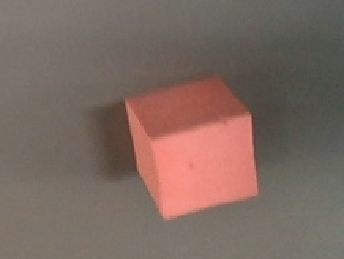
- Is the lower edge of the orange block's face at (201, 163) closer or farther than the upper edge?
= Farther.
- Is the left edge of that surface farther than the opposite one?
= No.
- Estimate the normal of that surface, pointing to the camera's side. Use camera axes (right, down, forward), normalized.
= (0.26, 0.50, -0.83)
